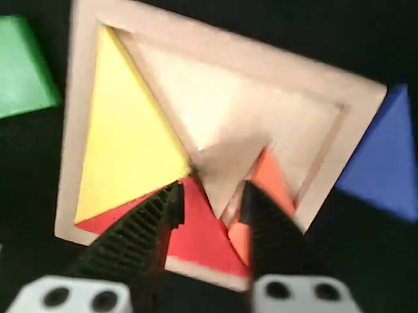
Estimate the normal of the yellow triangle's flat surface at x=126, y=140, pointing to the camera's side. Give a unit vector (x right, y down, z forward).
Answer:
(-0.03, 0.43, -0.90)
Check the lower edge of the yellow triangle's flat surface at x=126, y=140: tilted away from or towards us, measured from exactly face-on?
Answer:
away
